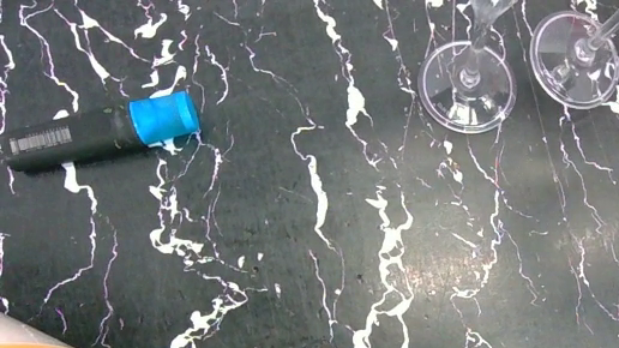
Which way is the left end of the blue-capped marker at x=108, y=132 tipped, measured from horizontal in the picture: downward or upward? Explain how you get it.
Ends: left x=3, y=156; right x=196, y=111
Result: Down
